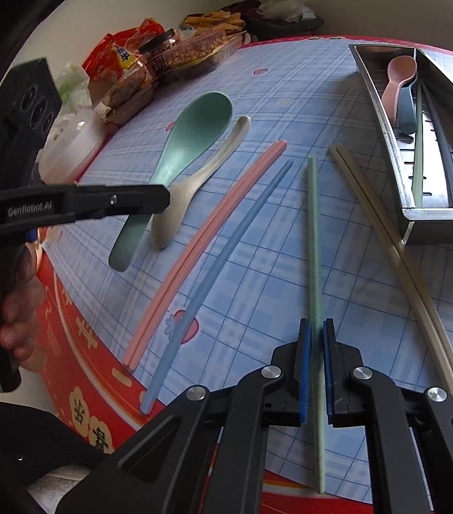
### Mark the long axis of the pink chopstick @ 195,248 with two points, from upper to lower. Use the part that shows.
285,140 and 127,367

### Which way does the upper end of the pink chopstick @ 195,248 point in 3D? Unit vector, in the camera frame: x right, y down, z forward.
(0.58, -0.81, 0.08)

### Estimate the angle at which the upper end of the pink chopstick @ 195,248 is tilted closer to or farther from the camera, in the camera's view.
farther by 3 deg

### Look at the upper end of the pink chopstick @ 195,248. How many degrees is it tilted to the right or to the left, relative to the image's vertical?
right by 35 deg

